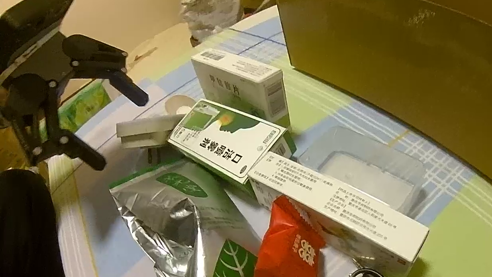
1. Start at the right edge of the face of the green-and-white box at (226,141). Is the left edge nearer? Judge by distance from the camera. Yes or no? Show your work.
Normal (right, down, forward): x=-0.41, y=-0.58, z=-0.70
Result: no
